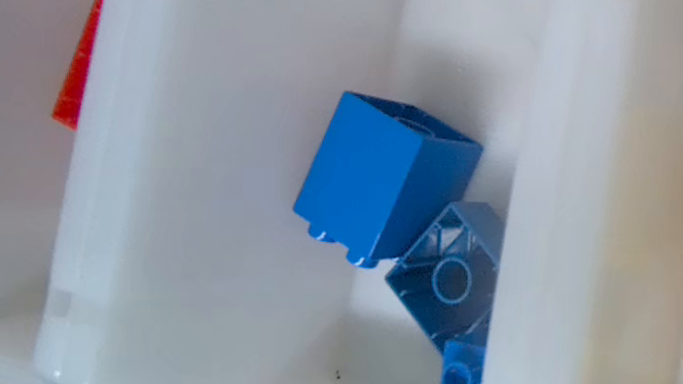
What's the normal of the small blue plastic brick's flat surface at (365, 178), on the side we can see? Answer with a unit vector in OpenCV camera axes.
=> (-0.66, -0.03, -0.75)
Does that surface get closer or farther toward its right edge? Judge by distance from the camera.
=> closer
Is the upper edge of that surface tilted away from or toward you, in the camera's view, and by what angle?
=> 4 degrees away
